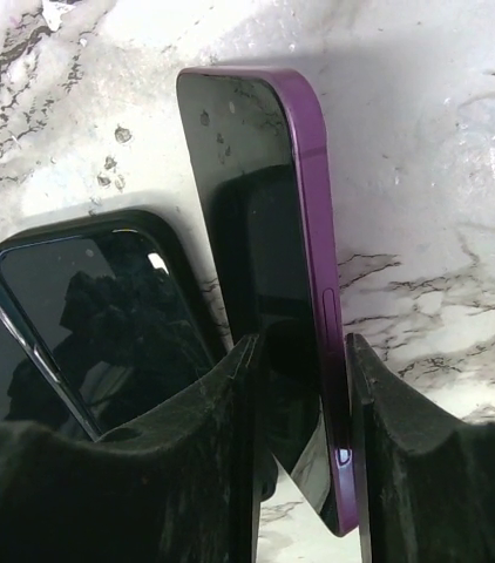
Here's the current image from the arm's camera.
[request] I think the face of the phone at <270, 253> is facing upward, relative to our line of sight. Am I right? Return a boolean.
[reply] false
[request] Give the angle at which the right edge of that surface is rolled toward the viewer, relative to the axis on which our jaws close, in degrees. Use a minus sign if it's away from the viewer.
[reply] 53
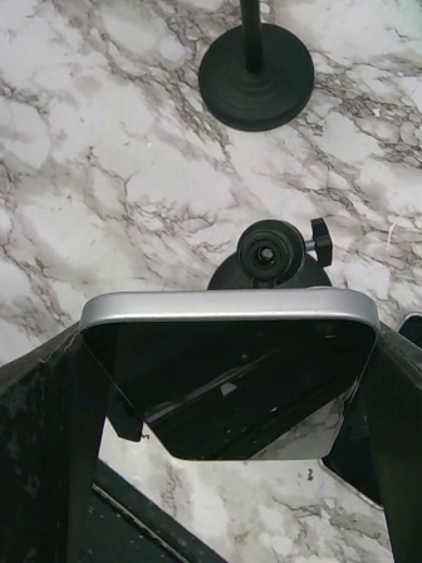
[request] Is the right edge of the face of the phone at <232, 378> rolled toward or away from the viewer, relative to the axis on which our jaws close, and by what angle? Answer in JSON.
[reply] {"direction": "away", "degrees": 1}
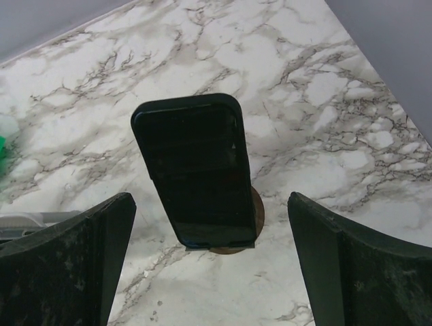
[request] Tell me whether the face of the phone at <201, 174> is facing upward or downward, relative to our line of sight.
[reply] down
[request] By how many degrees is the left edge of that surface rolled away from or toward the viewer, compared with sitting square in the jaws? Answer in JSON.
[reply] {"direction": "away", "degrees": 3}
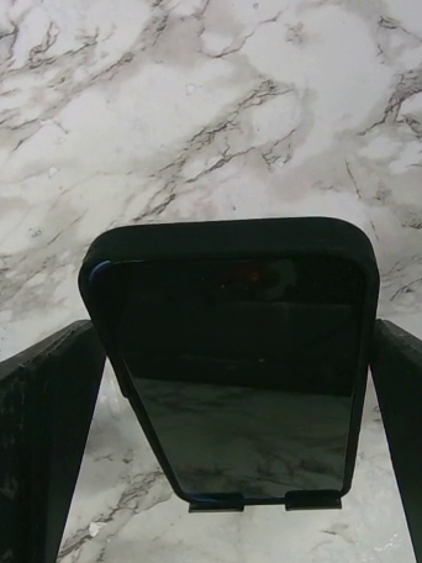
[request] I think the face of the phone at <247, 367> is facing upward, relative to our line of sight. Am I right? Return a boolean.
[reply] false
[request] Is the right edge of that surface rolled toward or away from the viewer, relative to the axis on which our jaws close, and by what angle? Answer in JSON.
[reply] {"direction": "toward", "degrees": 2}
